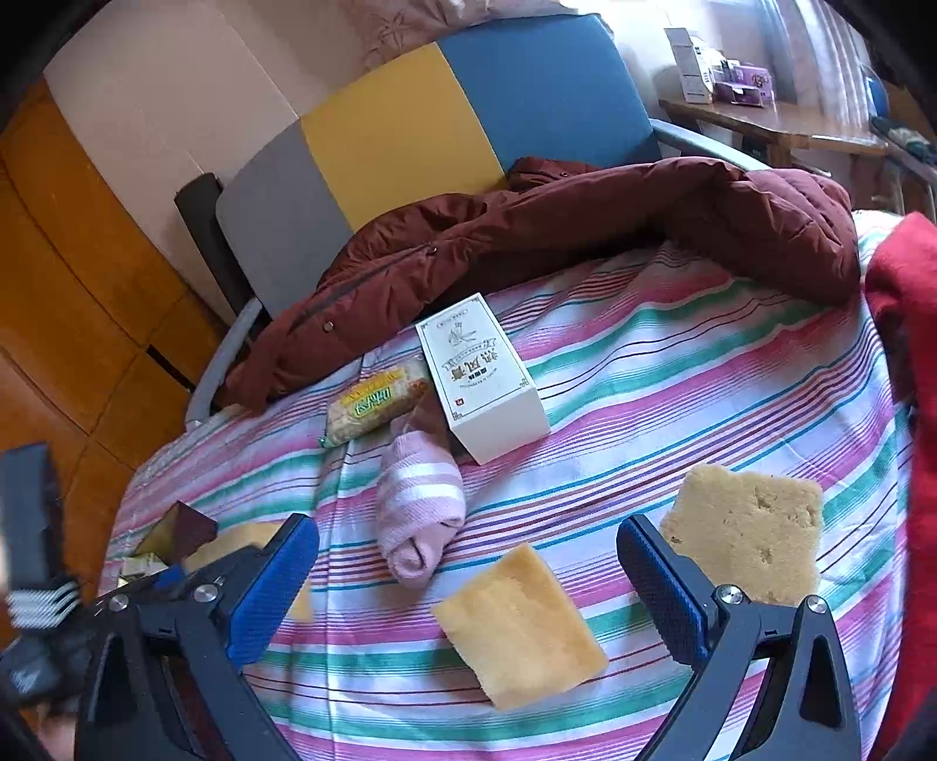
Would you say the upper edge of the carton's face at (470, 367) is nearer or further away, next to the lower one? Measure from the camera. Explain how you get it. Normal (right, down, forward): (-0.35, -0.55, -0.75)
Result: Further away.
